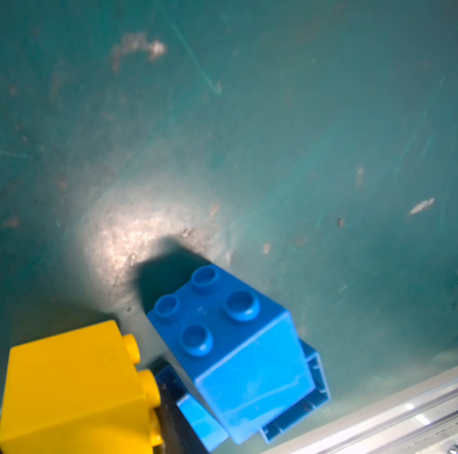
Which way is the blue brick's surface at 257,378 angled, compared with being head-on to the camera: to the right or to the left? right
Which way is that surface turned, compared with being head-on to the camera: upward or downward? down
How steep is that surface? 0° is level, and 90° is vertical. 3 deg
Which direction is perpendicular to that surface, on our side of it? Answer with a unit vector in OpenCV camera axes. x=0.62, y=0.25, z=-0.75
